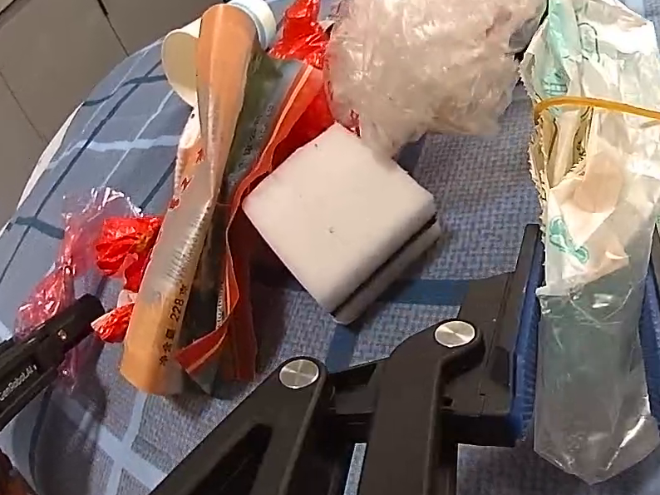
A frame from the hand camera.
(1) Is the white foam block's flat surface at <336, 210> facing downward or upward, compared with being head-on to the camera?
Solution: up
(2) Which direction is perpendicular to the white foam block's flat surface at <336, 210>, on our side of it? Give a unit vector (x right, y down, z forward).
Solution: x=-0.35, y=-0.45, z=-0.82
